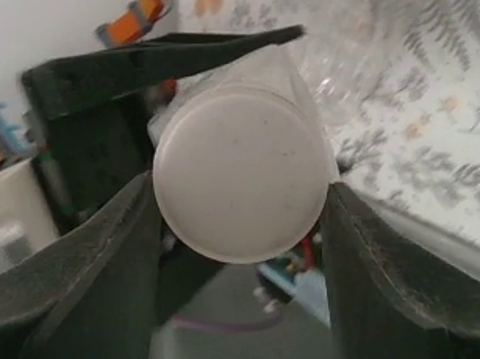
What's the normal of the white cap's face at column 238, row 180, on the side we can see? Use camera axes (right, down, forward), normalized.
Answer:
(-0.04, 0.28, -0.96)
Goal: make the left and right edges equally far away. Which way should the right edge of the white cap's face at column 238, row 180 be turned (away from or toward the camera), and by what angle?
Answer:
turn it 3 deg away from the camera
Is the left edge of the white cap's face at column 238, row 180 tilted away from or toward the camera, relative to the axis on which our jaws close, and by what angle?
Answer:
1 deg away
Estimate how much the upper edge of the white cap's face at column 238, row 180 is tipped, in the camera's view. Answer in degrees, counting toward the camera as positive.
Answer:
16
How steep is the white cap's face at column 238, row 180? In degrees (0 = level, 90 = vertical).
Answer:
58 deg
